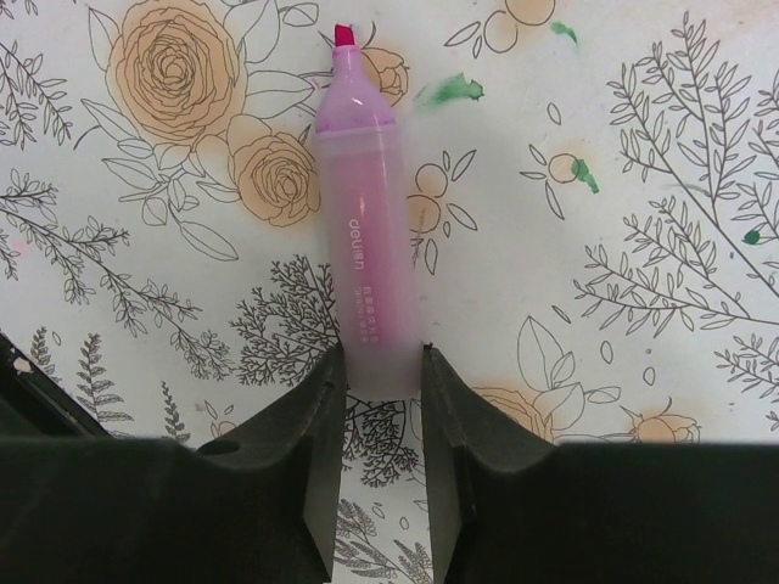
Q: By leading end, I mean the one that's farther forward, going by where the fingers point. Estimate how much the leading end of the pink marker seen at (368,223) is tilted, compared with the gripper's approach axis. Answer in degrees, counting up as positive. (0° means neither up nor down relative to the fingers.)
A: 55
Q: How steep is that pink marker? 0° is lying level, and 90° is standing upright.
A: 1 degree
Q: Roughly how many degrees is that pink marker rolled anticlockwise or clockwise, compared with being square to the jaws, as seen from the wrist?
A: 7 degrees anticlockwise
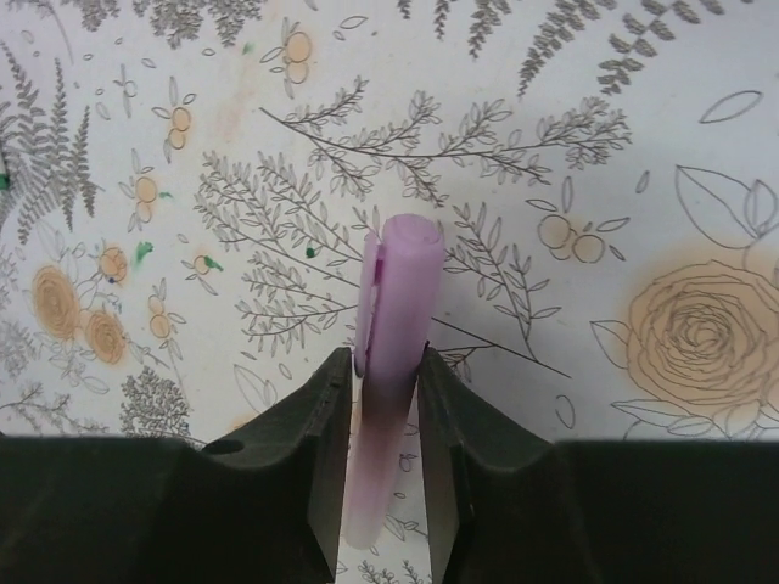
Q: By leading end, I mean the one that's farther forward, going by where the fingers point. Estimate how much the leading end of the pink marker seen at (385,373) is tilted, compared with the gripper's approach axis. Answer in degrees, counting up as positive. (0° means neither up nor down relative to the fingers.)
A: 70
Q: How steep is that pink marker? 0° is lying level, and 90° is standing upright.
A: 14 degrees
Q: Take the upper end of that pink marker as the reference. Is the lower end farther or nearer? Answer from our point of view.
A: farther
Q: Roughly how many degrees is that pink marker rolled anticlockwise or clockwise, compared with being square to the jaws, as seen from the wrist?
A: 7 degrees clockwise
